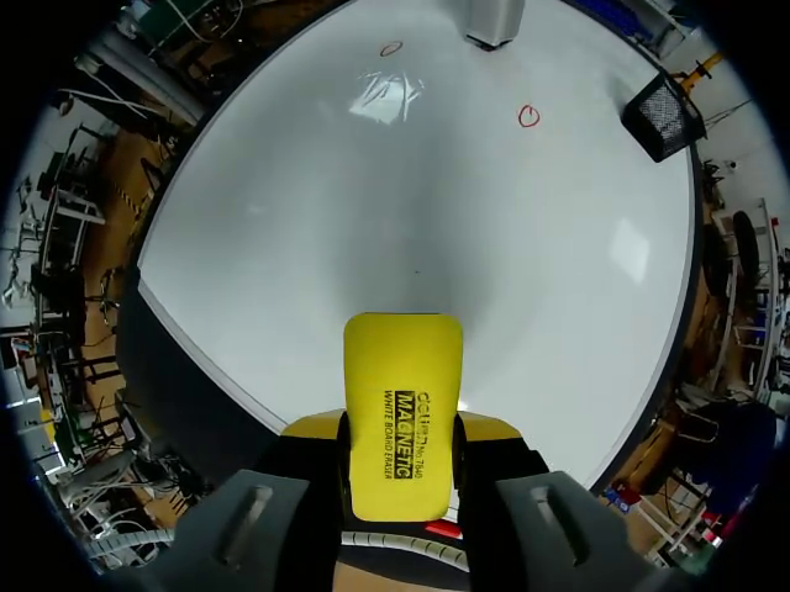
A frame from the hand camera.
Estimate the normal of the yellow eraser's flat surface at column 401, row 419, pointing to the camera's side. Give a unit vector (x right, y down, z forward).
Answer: [-0.01, -0.10, -0.99]
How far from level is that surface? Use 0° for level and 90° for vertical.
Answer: 6 degrees
